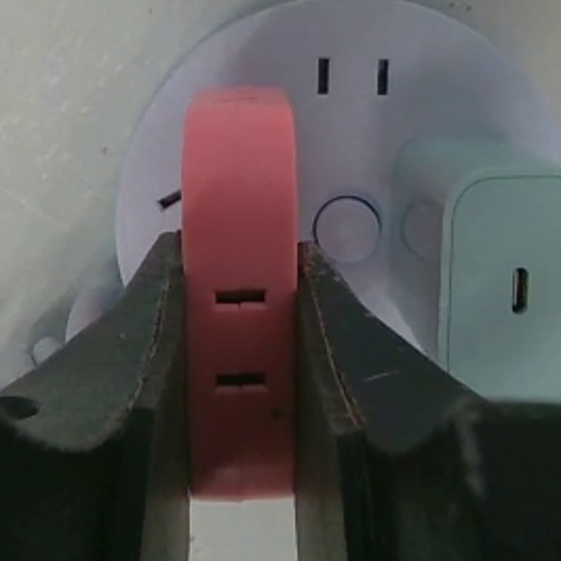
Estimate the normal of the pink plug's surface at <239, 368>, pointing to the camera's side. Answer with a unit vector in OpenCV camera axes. (0.06, 0.33, -0.94)
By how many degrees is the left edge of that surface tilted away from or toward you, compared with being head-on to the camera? toward by 1 degree
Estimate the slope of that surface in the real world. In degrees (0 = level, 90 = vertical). 2 degrees
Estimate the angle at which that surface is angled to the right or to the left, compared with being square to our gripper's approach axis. right by 3 degrees
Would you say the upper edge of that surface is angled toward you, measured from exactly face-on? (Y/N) Y
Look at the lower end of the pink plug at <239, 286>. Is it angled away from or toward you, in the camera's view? away
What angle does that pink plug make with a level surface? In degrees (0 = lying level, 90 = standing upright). 1 degree
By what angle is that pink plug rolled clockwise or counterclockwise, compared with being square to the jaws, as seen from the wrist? CCW by 1 degree
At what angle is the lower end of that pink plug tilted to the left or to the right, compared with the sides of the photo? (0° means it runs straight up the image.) right by 1 degree
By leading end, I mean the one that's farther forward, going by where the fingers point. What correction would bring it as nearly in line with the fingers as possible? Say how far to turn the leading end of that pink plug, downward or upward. turn it down by 47 degrees
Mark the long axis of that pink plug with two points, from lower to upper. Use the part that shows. <243, 498> and <236, 87>
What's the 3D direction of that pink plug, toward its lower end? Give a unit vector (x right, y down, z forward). (0.01, 0.96, 0.28)
